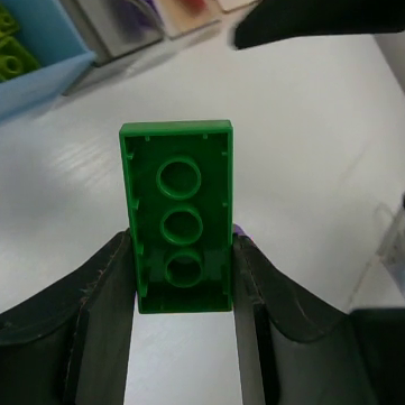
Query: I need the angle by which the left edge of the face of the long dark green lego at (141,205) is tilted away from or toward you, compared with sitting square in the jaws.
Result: Away by 1°.
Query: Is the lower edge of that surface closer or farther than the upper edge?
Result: Farther.
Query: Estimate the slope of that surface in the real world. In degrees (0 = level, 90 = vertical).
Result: 54°.
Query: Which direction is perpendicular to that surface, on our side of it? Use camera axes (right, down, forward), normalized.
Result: [-0.01, 0.39, -0.92]
